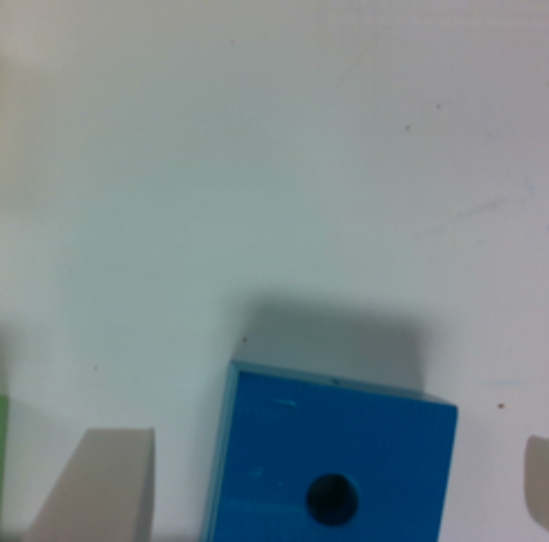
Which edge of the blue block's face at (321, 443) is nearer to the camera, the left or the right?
Left

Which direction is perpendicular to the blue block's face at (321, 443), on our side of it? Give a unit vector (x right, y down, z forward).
x=0.18, y=-0.01, z=-0.98

